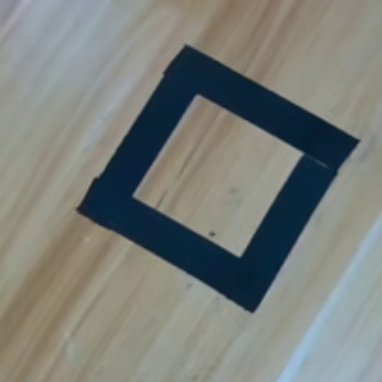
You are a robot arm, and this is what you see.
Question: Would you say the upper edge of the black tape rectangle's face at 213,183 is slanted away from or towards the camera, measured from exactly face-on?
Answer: away from the camera

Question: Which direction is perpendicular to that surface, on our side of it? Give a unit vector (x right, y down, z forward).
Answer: (-0.09, -0.43, -0.90)

